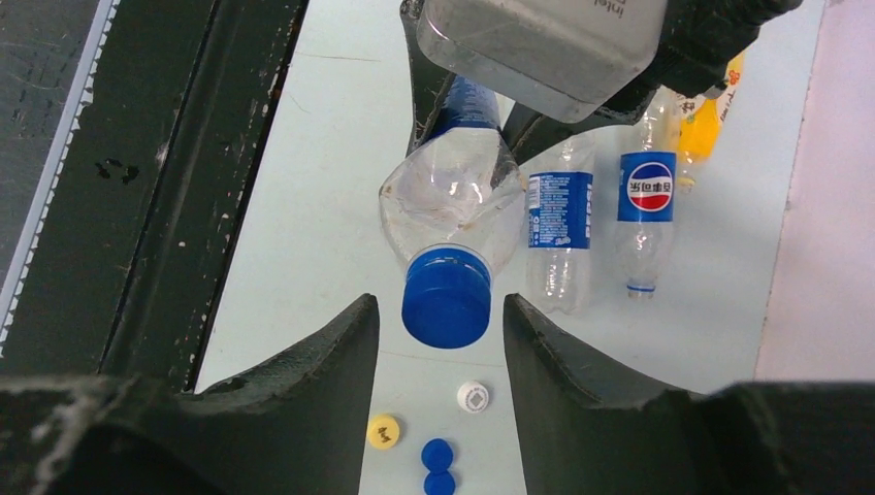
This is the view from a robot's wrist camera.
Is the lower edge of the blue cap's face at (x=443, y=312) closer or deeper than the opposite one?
Deeper.
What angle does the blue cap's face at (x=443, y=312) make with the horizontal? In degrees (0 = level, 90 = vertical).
32°.
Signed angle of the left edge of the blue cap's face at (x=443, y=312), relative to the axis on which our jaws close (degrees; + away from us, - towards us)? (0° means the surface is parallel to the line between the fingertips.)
-5
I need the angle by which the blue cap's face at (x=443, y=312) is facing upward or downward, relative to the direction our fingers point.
22° upward.
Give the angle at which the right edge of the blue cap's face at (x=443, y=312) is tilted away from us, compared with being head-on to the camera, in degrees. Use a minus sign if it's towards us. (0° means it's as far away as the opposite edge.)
7
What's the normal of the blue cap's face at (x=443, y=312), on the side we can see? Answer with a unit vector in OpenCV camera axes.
x=0.08, y=0.48, z=-0.87
